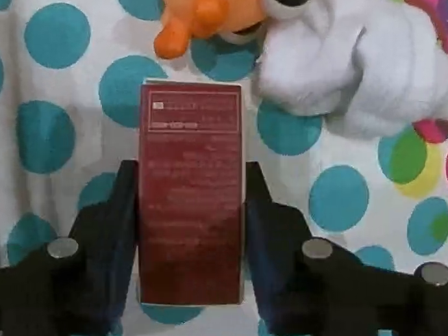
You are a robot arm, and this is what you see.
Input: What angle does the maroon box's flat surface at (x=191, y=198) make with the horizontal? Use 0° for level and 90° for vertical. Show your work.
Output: Normal (right, down, forward): x=0.07, y=0.01, z=-1.00
Up: x=0.17, y=0.01, z=-0.98
Result: 6°
